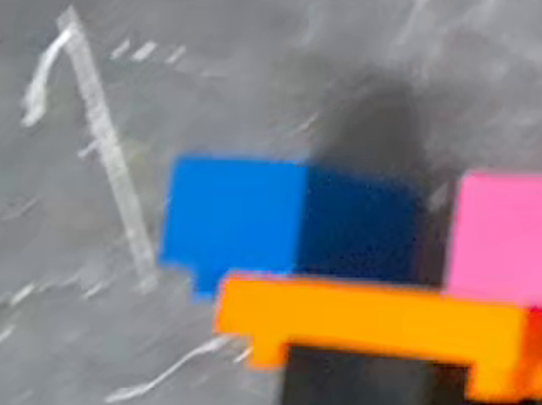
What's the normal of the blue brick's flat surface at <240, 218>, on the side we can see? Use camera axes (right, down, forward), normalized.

[-0.67, -0.16, -0.72]

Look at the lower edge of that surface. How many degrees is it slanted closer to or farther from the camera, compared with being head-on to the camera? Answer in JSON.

{"direction": "closer", "degrees": 12}

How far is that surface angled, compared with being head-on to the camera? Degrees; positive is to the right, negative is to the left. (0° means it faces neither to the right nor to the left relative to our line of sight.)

-44

